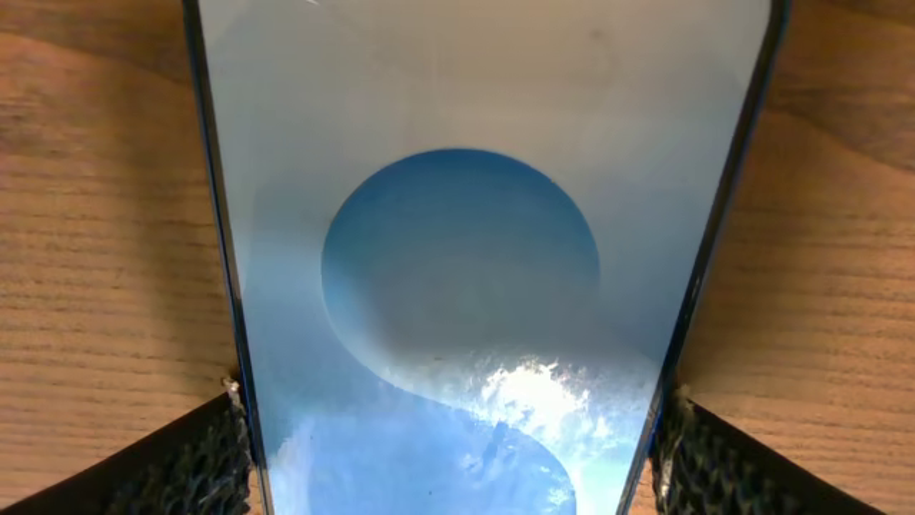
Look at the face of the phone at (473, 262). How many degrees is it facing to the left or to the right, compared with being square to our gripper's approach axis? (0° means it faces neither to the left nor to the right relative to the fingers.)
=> 1 degree left.
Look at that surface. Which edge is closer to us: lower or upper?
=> Upper.
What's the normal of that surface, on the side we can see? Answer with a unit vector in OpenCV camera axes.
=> (-0.02, 0.39, -0.92)
